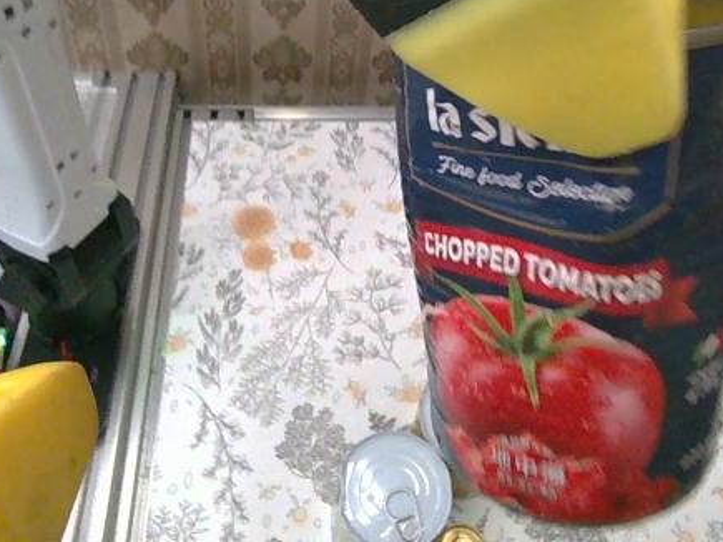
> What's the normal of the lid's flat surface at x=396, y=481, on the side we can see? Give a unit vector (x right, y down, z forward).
(0.05, -0.52, -0.85)
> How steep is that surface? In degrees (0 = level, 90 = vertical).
3 deg
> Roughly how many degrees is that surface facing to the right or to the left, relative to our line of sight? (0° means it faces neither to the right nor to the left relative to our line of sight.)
5 deg right
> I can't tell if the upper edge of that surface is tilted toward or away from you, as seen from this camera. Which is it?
away
